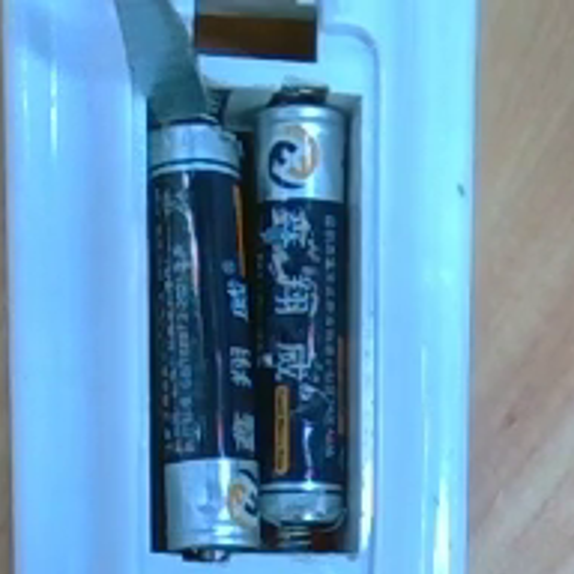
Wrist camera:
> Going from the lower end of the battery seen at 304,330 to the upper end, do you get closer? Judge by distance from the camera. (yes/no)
no
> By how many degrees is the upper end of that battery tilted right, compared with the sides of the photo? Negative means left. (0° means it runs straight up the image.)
0
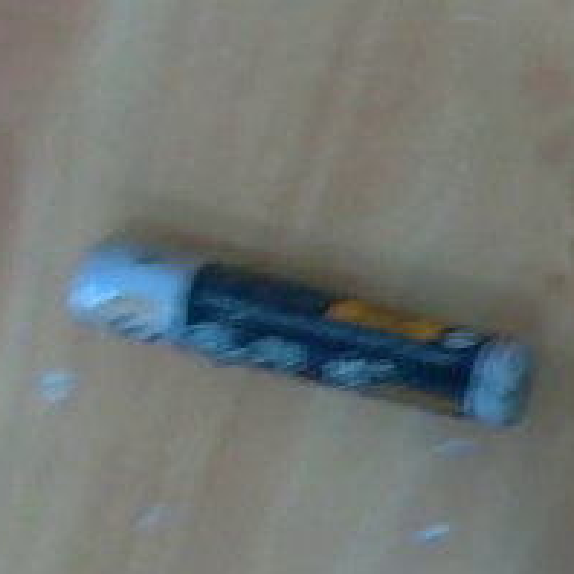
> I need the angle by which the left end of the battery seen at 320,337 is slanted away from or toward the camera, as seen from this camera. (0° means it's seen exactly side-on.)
17° away
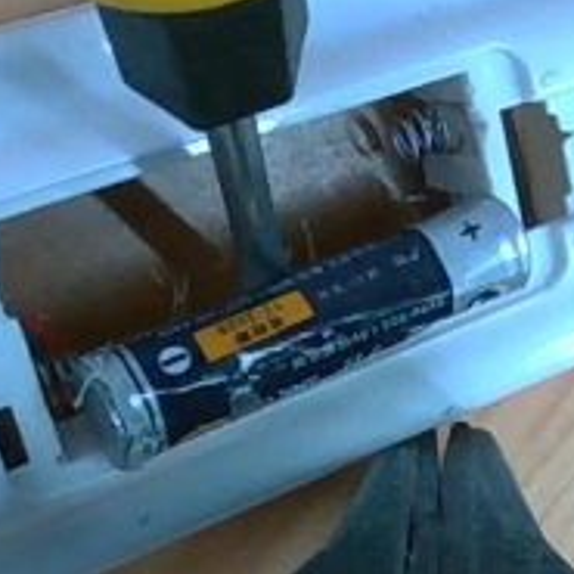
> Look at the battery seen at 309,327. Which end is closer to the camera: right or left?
left
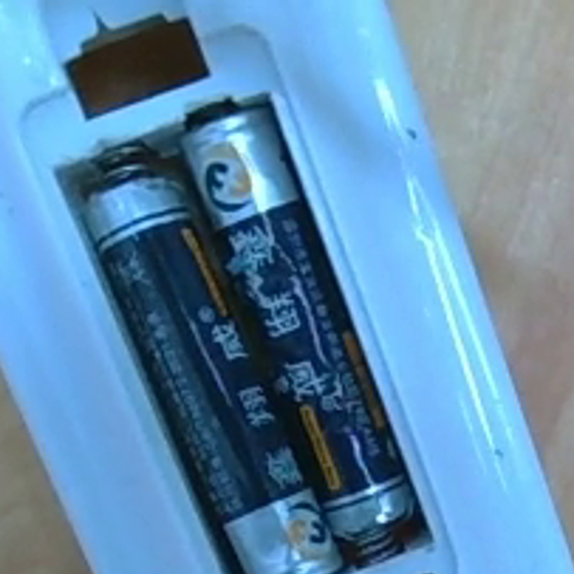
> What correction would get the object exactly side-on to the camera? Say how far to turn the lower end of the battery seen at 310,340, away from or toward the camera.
0°
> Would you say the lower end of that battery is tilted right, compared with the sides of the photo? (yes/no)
yes
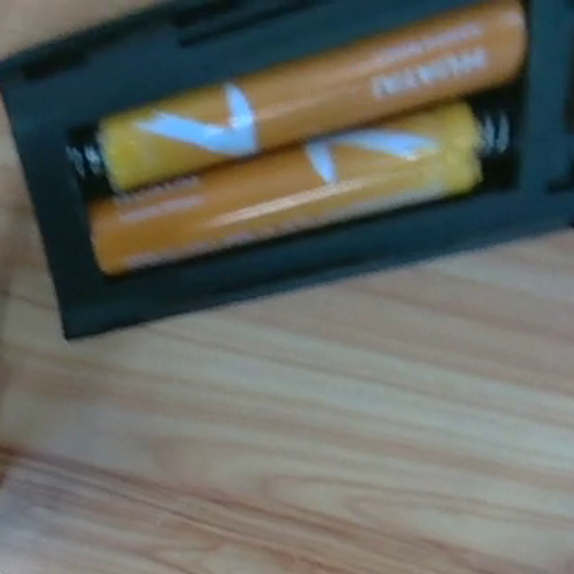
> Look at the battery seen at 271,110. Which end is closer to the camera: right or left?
left
